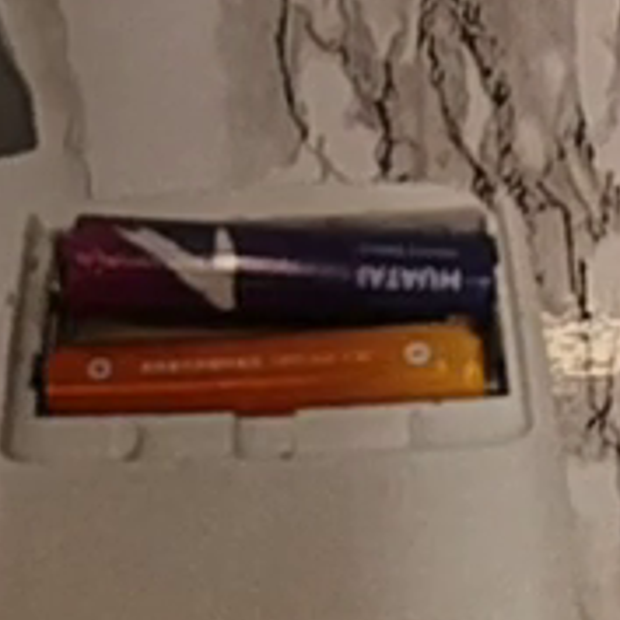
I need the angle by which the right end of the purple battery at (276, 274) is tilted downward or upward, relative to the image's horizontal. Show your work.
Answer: Ends: right (495, 275); left (57, 270)
Result: down by 1°
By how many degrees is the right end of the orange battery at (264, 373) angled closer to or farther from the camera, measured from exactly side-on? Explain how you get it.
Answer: Ends: right (485, 357); left (42, 383)
Axis, left to right (right, down, forward): x=1.00, y=-0.06, z=-0.04
Result: closer by 5°
